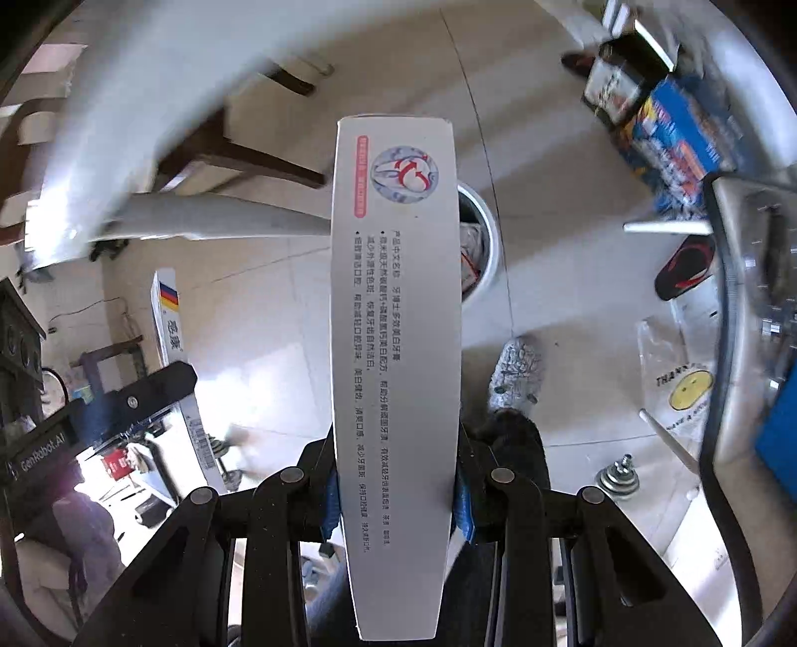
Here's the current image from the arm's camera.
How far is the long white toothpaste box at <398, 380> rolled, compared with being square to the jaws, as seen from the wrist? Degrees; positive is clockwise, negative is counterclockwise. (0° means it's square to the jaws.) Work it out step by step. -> Ends: upper <398, 115>; lower <397, 641>
Axis, lower to upper (right, down, forward): x=0.00, y=-1.00, z=-0.05
Fingers: x=-0.01, y=-0.20, z=0.98
Result: 0
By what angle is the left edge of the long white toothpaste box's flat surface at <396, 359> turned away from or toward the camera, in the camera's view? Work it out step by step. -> Normal (right, down, forward): x=0.09, y=0.05, z=-1.00
Result: toward by 5°
